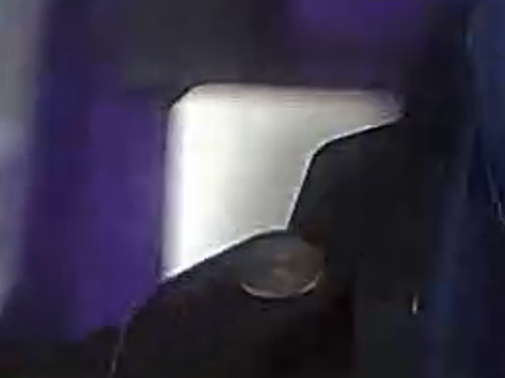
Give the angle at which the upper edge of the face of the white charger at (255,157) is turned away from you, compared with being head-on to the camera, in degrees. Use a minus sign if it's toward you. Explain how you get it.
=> Normal (right, down, forward): (-0.17, -0.16, -0.97)
Result: 11
